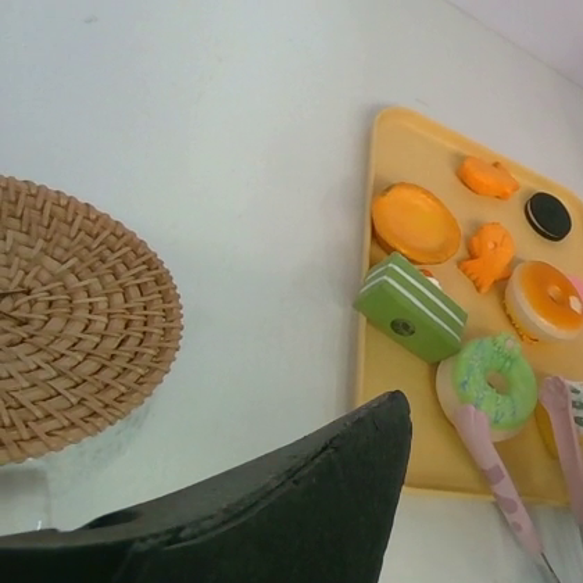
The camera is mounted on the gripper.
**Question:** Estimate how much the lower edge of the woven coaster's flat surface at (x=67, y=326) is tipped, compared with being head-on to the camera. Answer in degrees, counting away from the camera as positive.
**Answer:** -28

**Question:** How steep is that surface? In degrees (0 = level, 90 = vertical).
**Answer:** 1°

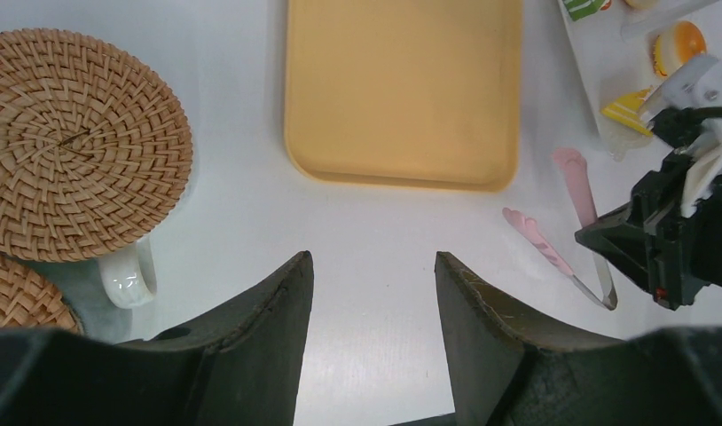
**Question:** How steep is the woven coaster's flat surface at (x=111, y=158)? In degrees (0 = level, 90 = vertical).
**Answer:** 1°

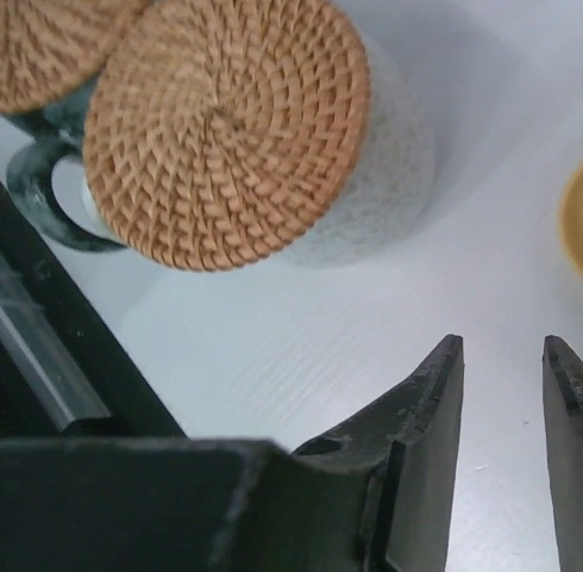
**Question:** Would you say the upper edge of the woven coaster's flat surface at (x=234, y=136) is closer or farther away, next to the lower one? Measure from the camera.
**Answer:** Farther away

